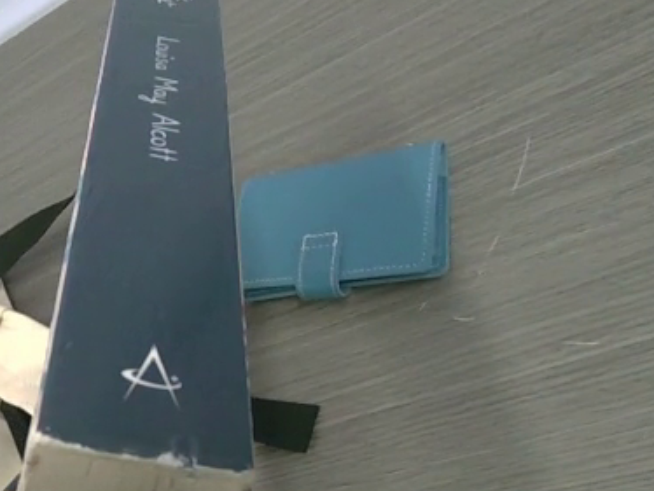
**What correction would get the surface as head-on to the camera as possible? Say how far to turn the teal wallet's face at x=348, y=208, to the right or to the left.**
Turn it to the right by 19 degrees

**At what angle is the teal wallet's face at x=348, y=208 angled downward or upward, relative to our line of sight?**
Upward by 34 degrees

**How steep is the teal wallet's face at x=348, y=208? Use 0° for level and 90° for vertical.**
2 degrees

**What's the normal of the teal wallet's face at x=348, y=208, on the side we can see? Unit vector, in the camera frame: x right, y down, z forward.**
(-0.29, -0.50, -0.81)

